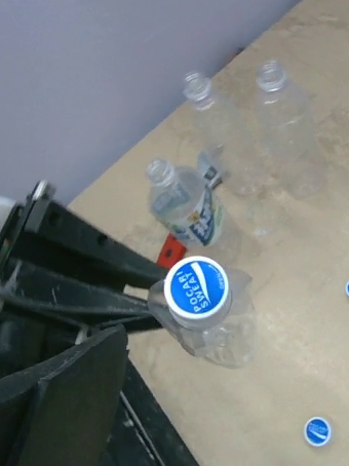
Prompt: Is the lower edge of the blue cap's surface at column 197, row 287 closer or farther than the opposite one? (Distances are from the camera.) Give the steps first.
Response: Normal (right, down, forward): [-0.13, -0.32, -0.94]
Result: closer

